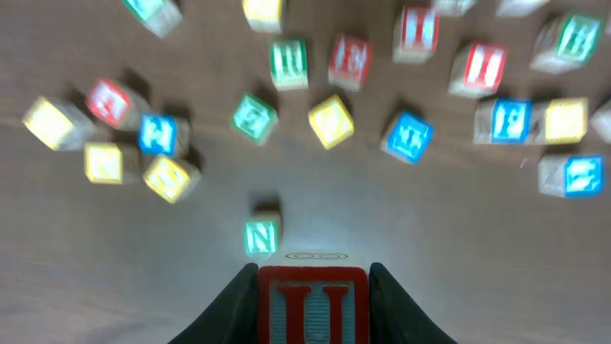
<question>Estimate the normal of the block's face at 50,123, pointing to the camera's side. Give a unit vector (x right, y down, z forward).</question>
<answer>(-0.03, 0.07, -1.00)</answer>
